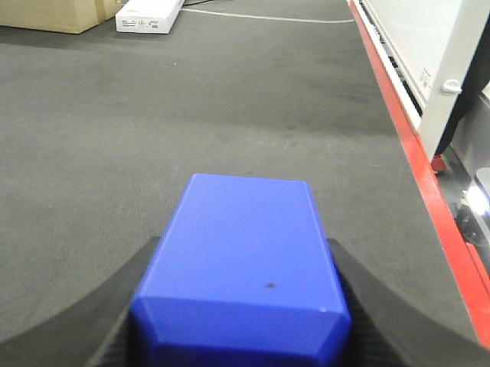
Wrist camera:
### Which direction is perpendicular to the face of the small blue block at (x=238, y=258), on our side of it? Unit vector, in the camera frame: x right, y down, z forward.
[0.04, -0.90, -0.44]

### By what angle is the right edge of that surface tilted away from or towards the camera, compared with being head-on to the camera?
Away from the camera by 3°.

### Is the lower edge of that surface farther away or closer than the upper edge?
Closer.

